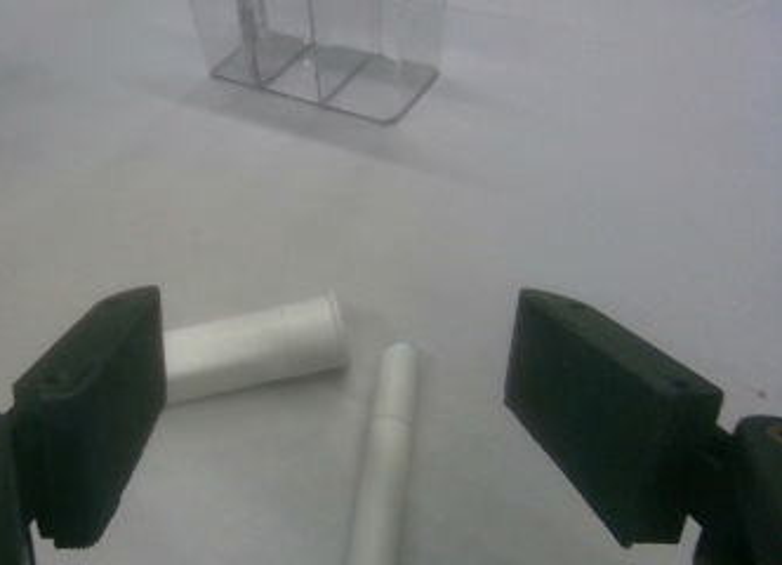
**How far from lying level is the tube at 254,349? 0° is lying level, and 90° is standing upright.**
2°

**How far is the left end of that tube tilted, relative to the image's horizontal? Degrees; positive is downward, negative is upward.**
11

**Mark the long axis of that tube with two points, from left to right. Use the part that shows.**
161,368 and 344,331

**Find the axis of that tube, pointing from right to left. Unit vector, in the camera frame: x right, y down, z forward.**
(-0.97, 0.21, -0.14)

